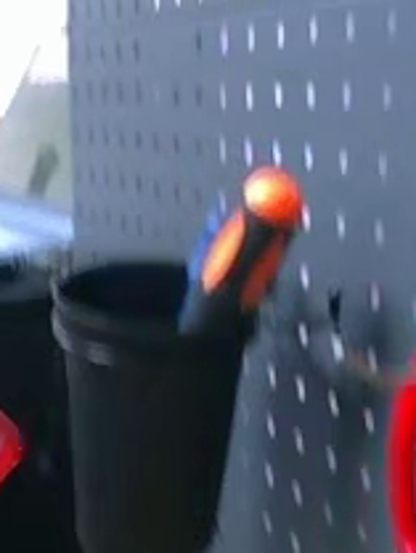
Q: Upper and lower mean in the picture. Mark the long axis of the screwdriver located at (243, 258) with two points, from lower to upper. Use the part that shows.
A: (198, 340) and (289, 174)
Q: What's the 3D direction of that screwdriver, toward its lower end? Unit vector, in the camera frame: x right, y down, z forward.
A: x=-0.40, y=0.78, z=0.48
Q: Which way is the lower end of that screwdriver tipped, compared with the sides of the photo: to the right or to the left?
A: left
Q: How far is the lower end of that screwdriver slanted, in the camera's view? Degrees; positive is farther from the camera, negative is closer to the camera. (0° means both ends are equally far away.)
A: 27
